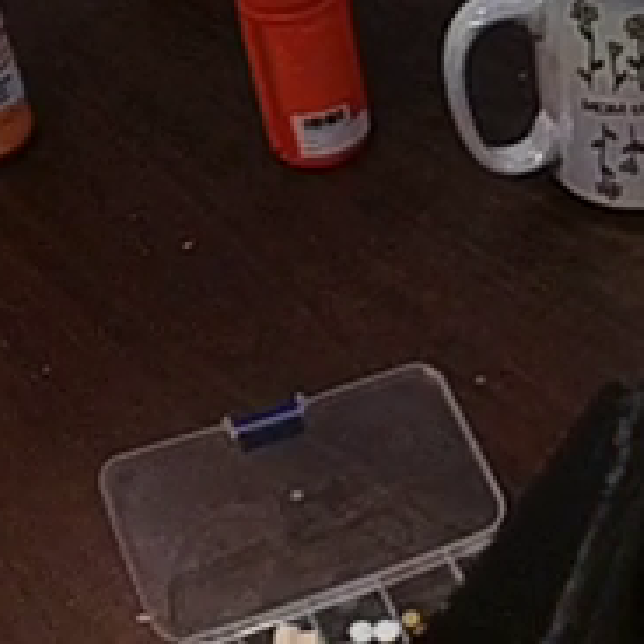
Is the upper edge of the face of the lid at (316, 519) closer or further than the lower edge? Further
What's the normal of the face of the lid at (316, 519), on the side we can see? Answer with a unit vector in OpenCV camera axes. (-0.17, -0.68, -0.72)
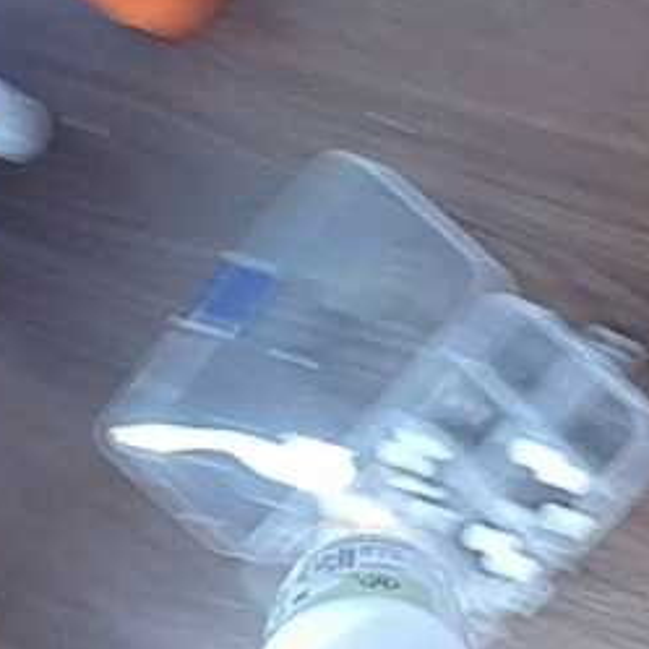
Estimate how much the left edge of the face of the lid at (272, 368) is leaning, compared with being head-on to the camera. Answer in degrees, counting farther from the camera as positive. 8
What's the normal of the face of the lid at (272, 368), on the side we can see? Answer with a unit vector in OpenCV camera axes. (-0.08, 0.10, -0.99)
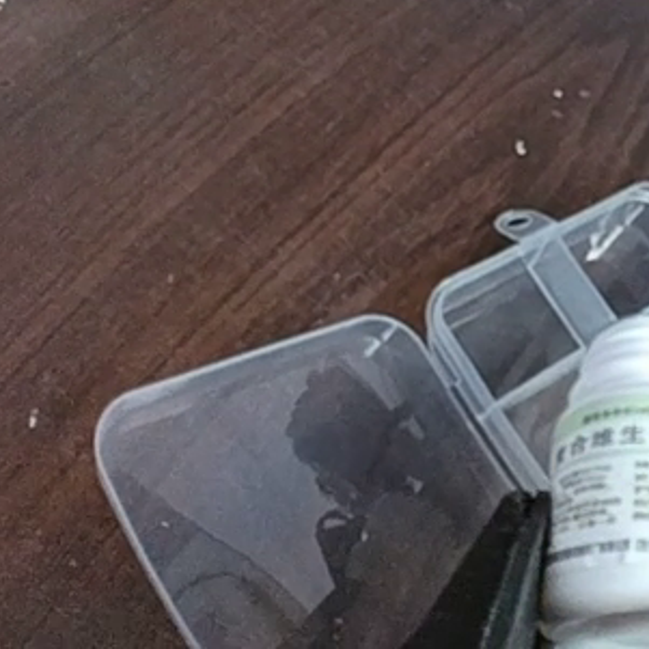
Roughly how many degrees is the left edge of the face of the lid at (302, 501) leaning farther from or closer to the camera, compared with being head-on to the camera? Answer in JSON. {"direction": "farther", "degrees": 2}
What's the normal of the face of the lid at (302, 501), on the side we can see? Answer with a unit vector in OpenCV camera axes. (0.01, -0.31, -0.95)
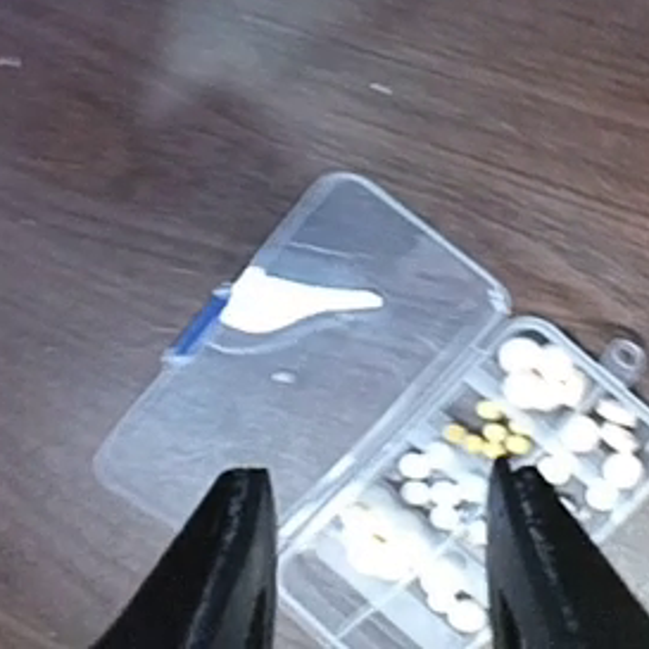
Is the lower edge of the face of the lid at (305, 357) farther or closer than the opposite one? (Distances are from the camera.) Farther
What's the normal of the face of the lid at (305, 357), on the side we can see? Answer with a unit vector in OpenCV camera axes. (-0.34, 0.13, -0.93)
